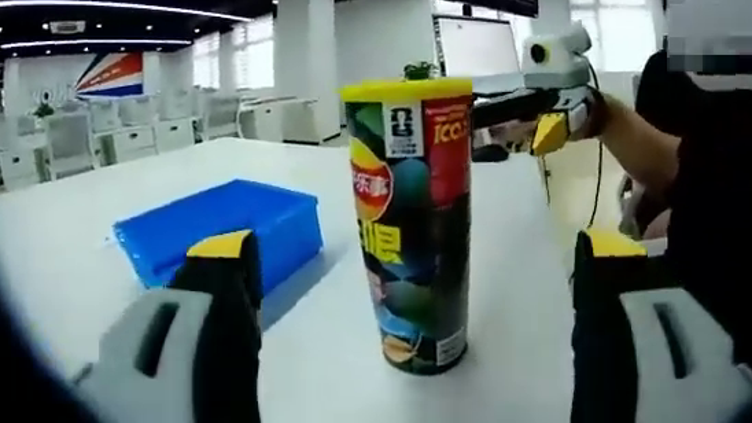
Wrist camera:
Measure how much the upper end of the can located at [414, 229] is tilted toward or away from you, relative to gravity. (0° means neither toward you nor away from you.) 1 deg away from me.
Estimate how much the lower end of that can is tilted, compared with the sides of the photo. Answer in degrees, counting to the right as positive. 4
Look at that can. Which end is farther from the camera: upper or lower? The lower end.
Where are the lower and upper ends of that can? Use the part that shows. [425, 374] and [405, 79]
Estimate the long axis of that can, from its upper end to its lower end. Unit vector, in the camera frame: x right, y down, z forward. (0.09, 0.90, 0.44)
